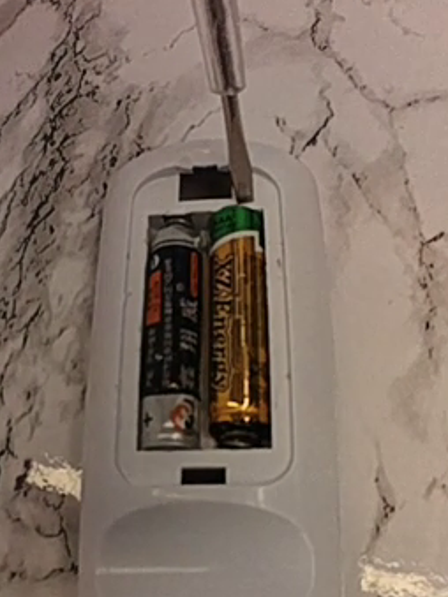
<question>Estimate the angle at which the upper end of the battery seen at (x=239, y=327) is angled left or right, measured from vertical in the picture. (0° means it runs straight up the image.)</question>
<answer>1° left</answer>
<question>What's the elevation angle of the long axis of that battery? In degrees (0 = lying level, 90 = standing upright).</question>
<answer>1°</answer>
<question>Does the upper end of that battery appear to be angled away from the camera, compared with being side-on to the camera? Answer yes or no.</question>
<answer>yes</answer>
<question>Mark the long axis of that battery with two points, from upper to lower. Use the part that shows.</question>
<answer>(x=237, y=206) and (x=239, y=448)</answer>
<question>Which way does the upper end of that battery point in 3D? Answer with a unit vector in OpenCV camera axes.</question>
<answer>(0.00, -0.88, 0.47)</answer>
